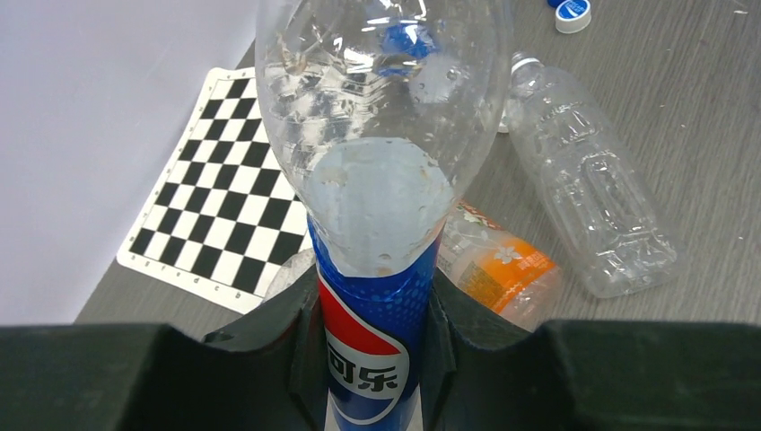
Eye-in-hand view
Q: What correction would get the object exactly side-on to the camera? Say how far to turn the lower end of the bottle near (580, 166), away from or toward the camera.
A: Turn it away from the camera by 31°.
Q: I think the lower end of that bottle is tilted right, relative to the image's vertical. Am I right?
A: Yes.
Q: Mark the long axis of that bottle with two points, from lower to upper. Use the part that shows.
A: (641, 290) and (521, 50)
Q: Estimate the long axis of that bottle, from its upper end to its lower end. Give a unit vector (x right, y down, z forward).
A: x=0.14, y=0.85, z=-0.50
